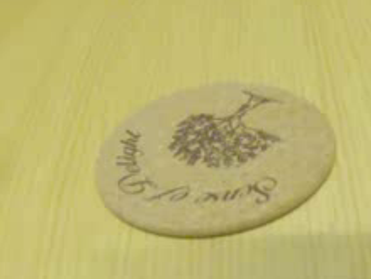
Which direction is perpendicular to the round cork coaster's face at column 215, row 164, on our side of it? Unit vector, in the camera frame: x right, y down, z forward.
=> [-0.21, -0.70, -0.68]
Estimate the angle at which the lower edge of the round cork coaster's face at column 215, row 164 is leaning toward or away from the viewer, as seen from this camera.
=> Toward by 43 degrees
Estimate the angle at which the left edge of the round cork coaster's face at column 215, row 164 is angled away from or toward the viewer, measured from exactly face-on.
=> Away by 13 degrees
